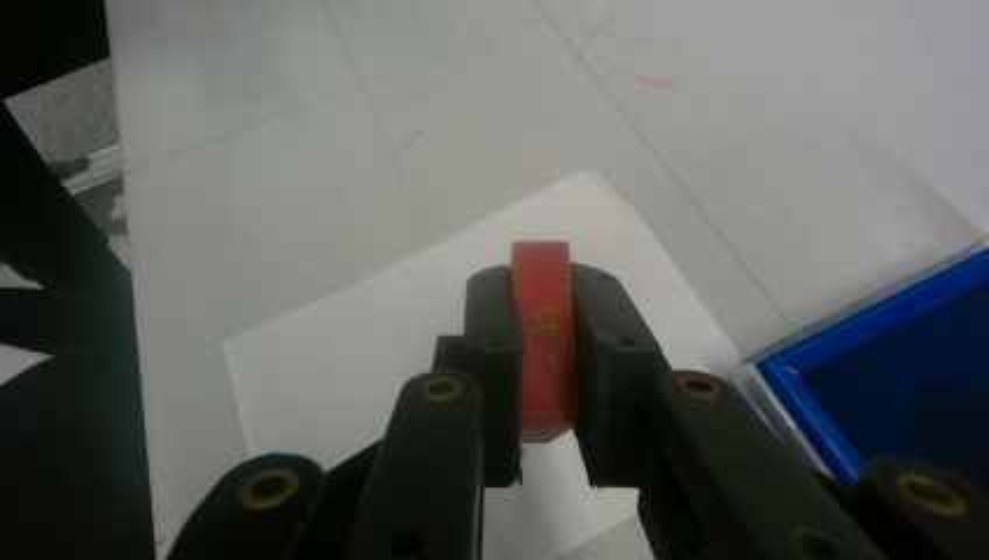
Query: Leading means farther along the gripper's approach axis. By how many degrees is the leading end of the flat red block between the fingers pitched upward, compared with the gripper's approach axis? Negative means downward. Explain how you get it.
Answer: Ends: upper (542,240); lower (552,442)
Axis, lower to upper (right, down, forward): x=0.00, y=-0.88, z=0.48
Fingers: x=-0.01, y=-0.31, z=0.95
Result: 44
